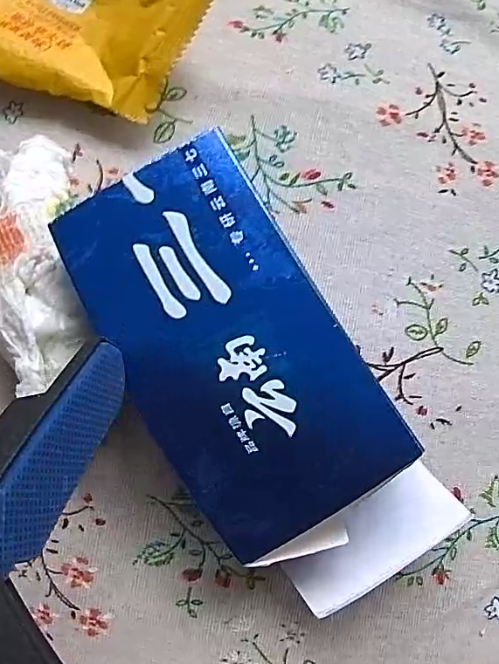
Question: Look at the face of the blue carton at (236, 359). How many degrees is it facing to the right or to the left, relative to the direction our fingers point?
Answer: right by 14 deg

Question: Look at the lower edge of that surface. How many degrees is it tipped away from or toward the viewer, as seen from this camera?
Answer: toward by 5 deg

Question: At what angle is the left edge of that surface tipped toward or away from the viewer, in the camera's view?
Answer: 0 deg

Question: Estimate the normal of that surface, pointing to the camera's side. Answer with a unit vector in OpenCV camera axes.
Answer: x=0.03, y=-0.14, z=-0.99

